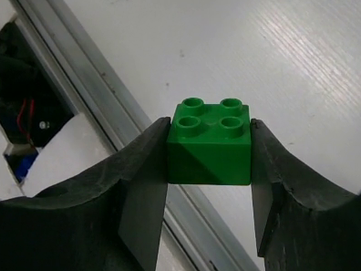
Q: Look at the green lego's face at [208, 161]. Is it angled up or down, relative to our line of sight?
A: down
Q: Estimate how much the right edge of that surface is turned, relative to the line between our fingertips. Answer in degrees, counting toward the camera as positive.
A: 3
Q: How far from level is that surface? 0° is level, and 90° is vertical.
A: 32 degrees
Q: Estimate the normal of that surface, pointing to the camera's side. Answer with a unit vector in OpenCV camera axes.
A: x=-0.18, y=0.44, z=-0.88
